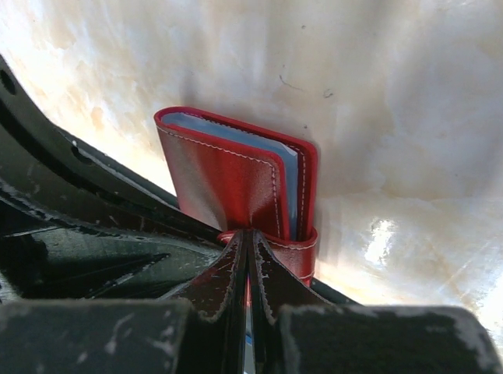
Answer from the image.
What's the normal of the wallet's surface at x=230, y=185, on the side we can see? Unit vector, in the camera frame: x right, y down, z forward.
x=-0.58, y=0.50, z=-0.64

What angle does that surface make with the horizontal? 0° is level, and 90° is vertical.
3 degrees

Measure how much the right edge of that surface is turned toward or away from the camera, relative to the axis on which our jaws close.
toward the camera by 35 degrees

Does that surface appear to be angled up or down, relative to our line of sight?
down

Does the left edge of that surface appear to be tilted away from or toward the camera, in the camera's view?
away from the camera

